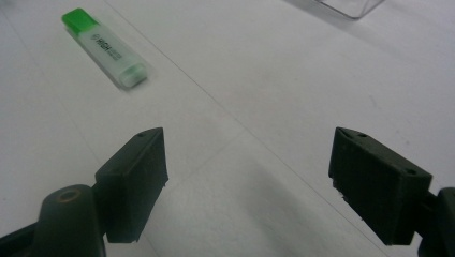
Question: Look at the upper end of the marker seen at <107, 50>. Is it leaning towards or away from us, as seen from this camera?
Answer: Away from us.

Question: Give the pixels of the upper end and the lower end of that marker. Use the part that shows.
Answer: <68, 11> and <140, 83>

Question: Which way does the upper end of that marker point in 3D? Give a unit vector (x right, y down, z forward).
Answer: [-0.69, -0.62, 0.38]

